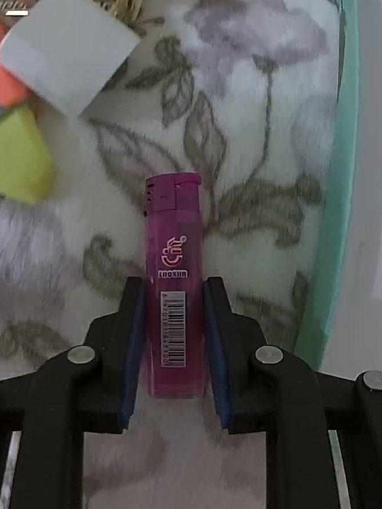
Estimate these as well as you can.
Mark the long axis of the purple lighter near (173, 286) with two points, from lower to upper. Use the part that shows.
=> (177, 399) and (169, 172)
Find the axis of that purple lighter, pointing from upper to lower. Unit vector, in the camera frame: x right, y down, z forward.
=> x=0.05, y=0.99, z=-0.13
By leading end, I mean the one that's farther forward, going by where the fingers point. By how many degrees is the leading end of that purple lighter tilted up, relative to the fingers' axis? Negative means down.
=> 58
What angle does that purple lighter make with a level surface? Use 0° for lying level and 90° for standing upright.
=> 3°
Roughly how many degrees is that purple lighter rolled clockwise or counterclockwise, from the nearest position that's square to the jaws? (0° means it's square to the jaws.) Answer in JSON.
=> {"direction": "counterclockwise", "degrees": 2}
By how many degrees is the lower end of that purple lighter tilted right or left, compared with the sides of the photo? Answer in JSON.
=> {"direction": "right", "degrees": 2}
